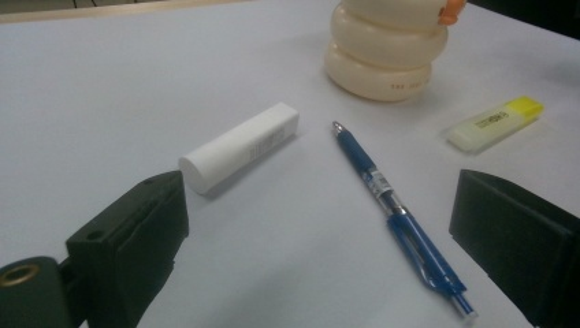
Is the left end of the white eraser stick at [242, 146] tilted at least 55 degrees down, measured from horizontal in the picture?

no

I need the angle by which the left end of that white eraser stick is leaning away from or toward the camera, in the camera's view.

toward by 35 degrees

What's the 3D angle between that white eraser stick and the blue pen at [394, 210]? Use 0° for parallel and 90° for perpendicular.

59 degrees

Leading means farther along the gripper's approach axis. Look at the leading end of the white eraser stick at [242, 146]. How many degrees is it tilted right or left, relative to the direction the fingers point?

right by 40 degrees

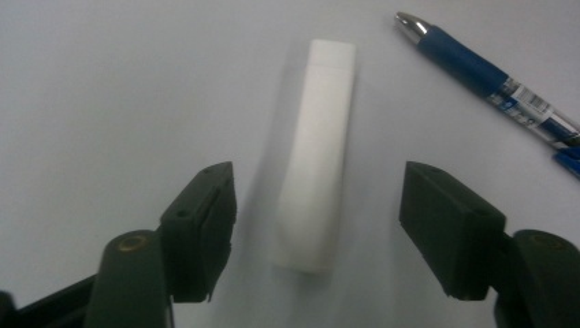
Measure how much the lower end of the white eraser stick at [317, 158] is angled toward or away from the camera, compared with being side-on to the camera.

toward by 14 degrees

